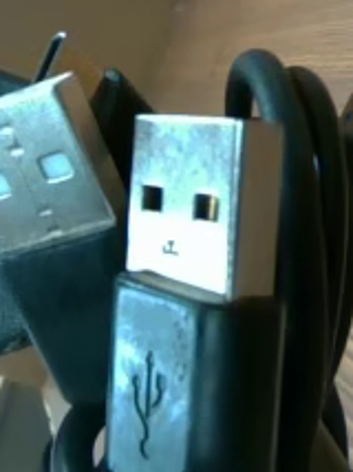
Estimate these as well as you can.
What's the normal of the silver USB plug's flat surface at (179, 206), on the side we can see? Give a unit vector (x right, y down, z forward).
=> [-0.75, -0.10, -0.66]
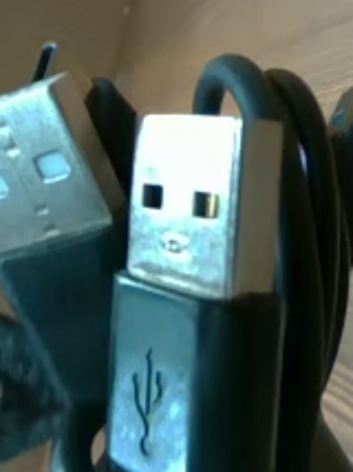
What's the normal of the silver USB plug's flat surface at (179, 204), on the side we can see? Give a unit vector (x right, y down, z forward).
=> [-0.64, -0.13, -0.75]
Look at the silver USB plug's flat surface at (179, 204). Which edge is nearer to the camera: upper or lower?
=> The lower edge.
